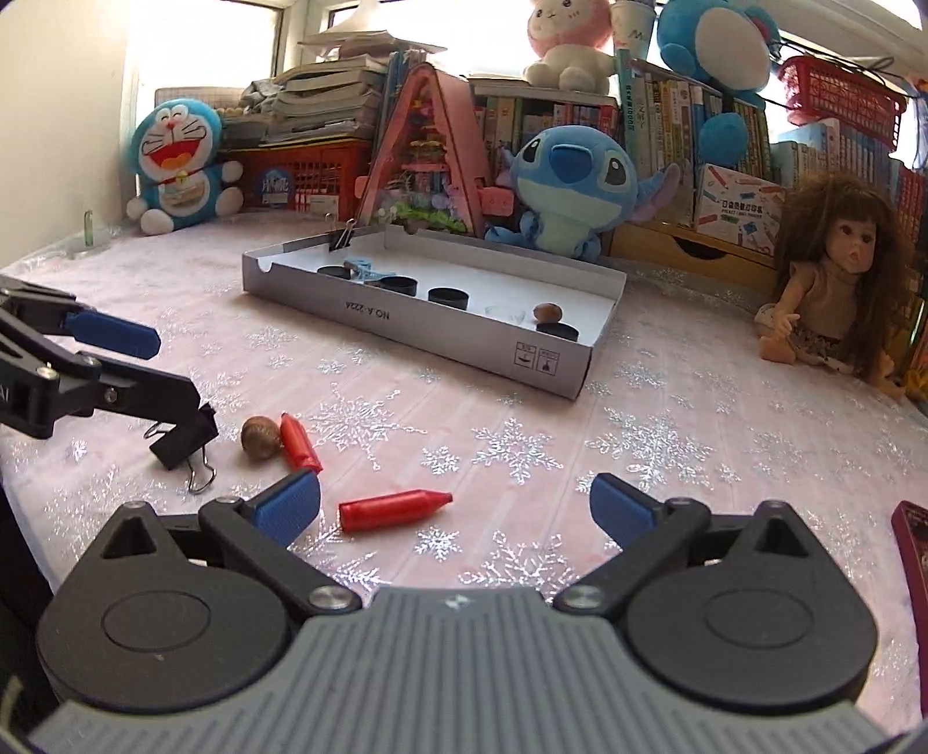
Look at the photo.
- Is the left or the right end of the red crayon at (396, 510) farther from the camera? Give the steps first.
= Ends: left (339, 520); right (452, 497)
Axis, right to left (right, down, forward): (-0.91, 0.11, -0.41)
Result: the right end
